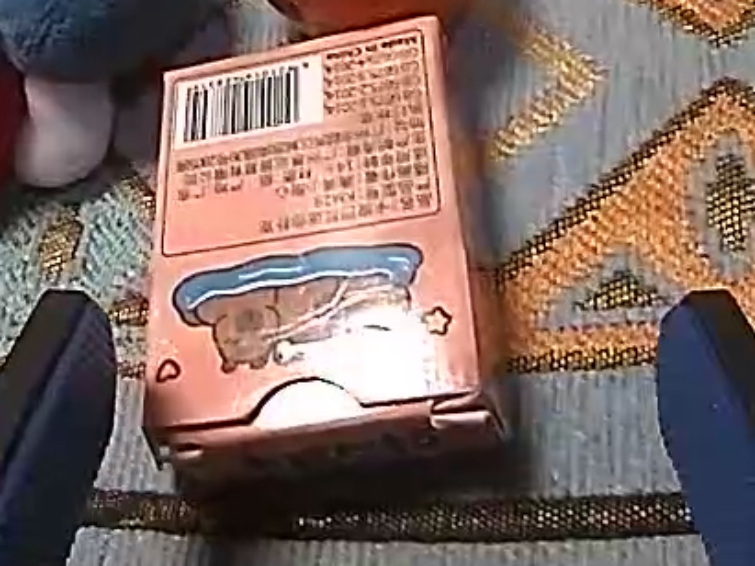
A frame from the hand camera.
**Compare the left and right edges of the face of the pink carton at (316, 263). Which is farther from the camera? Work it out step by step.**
Normal (right, down, forward): x=-0.25, y=-0.40, z=-0.88
Result: the left edge

